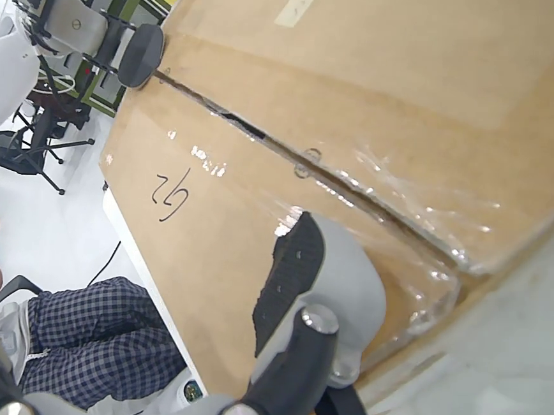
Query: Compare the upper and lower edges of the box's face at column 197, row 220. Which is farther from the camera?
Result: The upper edge.
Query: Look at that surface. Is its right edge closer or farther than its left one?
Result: Closer.
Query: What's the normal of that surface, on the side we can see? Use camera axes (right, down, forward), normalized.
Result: (-0.57, -0.25, -0.78)
